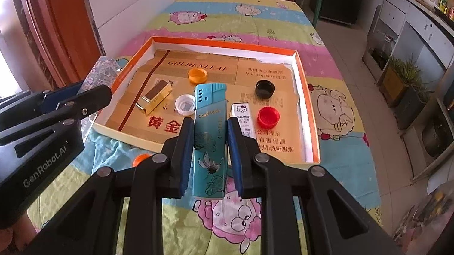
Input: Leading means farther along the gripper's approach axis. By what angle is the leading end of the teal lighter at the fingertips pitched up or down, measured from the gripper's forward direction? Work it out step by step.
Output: Ends: upper (211,83); lower (209,198)
Axis, lower to upper (right, down, forward): x=-0.01, y=-0.99, z=0.17
Fingers: x=-0.08, y=-0.52, z=0.85
Result: Up by 49 degrees.
